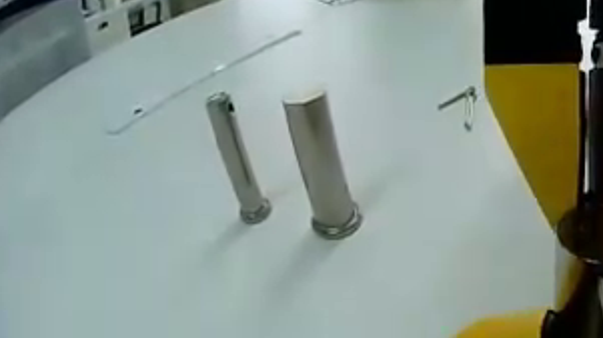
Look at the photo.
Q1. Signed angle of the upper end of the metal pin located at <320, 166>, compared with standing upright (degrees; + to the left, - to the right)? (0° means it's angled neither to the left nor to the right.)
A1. 0

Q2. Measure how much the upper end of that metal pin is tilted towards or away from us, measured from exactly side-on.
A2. towards by 30 degrees

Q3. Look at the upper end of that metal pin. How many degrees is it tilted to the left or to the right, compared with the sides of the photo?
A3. left by 16 degrees

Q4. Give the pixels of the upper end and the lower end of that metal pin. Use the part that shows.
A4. <302, 94> and <343, 236>

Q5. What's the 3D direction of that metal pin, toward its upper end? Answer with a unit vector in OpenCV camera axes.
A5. [-0.27, -0.83, -0.48]

